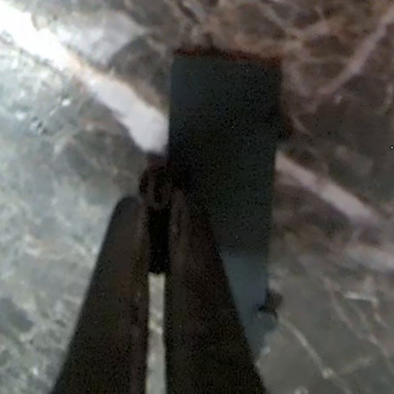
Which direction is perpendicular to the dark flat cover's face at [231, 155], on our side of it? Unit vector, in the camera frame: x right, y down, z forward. (-0.02, 0.63, -0.78)
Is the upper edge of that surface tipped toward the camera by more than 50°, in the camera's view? Nope.
